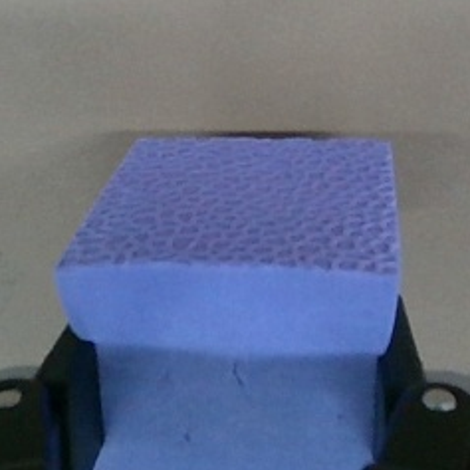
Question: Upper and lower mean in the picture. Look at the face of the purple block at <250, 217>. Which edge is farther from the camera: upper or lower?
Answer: upper

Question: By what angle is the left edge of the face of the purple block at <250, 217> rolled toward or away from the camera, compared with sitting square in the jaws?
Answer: 2° toward

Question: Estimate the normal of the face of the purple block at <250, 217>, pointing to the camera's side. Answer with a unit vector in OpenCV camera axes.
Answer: (-0.01, -0.89, -0.46)

